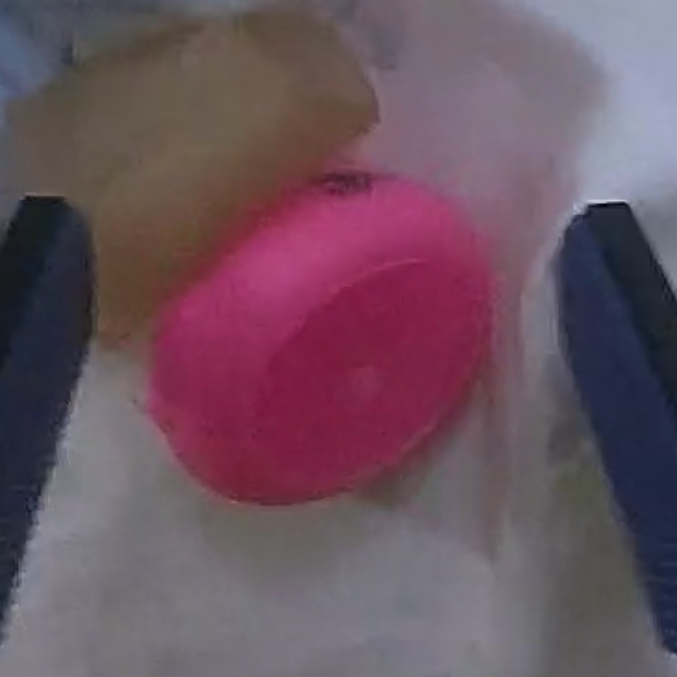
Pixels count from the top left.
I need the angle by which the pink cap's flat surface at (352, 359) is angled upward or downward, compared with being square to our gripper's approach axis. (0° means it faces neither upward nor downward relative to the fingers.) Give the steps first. Normal (right, down, forward): x=0.47, y=0.55, z=-0.69
Fingers: x=-0.01, y=-0.57, z=0.82
Result: Down by 3 degrees
